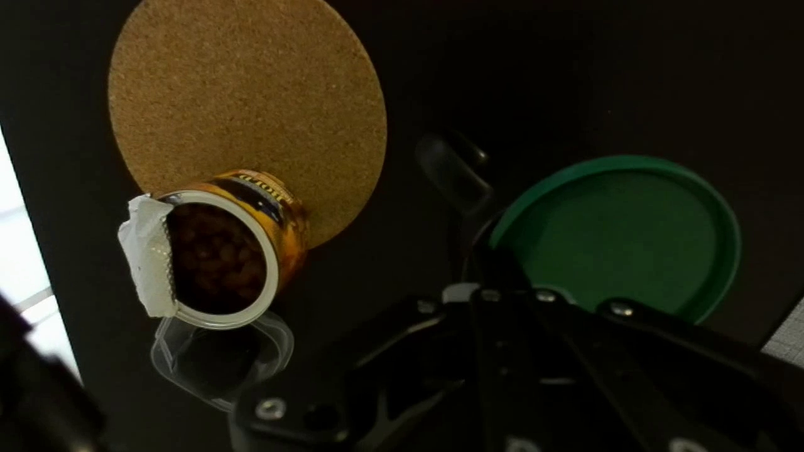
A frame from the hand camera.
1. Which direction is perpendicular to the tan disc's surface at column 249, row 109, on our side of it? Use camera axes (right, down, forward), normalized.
(-0.12, 0.33, -0.94)
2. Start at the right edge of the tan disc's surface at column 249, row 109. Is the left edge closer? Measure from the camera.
Nope.
